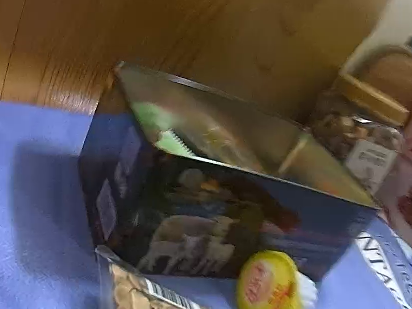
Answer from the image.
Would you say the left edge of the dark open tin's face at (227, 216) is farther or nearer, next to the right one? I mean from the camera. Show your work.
Normal (right, down, forward): [0.34, 0.52, -0.79]
Result: nearer

